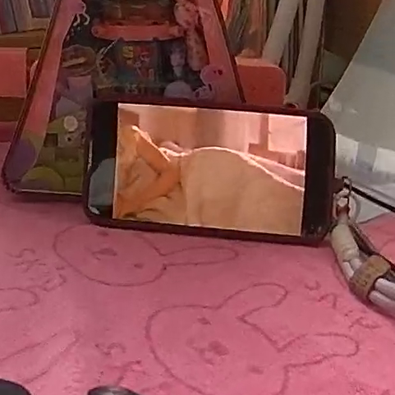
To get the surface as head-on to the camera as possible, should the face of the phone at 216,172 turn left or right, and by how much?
Turn it left by 6 deg.

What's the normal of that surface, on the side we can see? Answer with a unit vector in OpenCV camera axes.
x=0.08, y=0.01, z=-1.00

